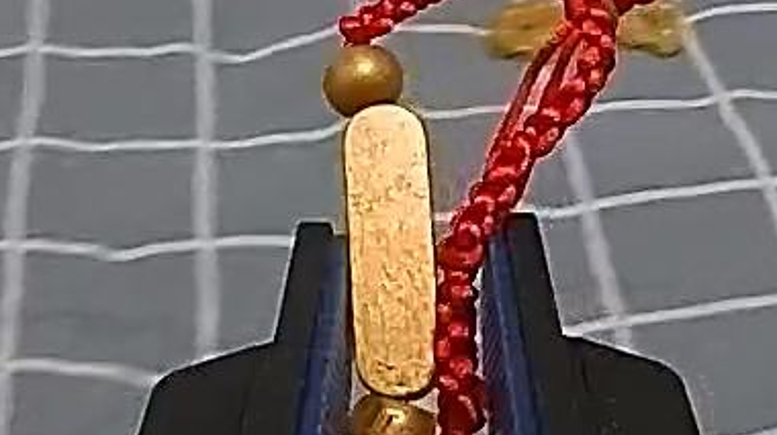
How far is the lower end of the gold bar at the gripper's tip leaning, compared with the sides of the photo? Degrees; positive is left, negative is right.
0

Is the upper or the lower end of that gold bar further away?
The upper end

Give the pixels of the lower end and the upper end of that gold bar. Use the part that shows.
column 390, row 398 and column 390, row 104

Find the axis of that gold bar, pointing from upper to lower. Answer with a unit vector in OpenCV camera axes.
(0.00, 0.84, -0.55)

